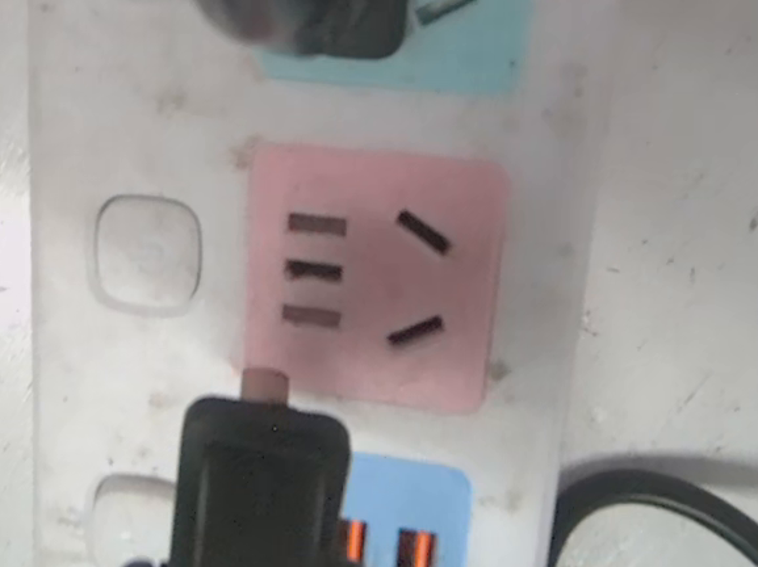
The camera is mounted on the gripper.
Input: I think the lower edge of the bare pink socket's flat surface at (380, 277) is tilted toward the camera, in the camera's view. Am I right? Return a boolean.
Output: False
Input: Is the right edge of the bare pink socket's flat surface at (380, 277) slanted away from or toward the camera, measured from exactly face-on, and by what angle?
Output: 0 degrees.
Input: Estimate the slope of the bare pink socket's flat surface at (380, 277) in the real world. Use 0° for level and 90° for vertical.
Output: 3 degrees.
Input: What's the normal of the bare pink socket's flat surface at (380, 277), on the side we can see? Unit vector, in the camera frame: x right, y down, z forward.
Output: x=0.00, y=0.39, z=-0.92
